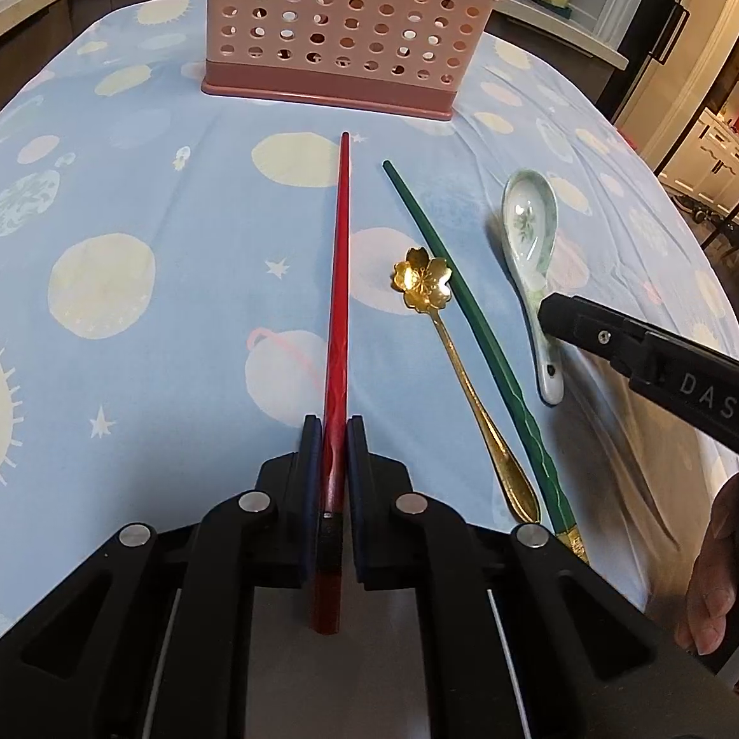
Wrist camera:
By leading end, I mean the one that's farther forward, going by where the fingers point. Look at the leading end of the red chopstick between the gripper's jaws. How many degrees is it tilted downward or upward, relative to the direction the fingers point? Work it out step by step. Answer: Ends: upper (344,132); lower (326,634)
Axis, lower to upper (right, down, forward): (-0.01, -0.89, 0.45)
Fingers: (-0.10, -0.37, 0.92)
Result: 42° up
